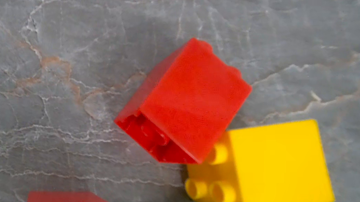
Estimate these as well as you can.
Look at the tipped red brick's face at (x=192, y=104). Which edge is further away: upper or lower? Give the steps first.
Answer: Normal (right, down, forward): x=0.53, y=-0.20, z=-0.83
Result: Upper.
